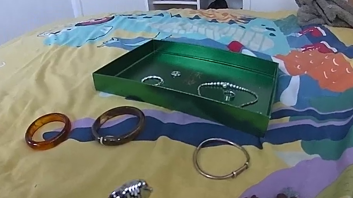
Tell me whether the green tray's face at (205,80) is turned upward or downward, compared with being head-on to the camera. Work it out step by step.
Normal (right, down, forward): (0.00, -0.86, -0.52)
Result: up
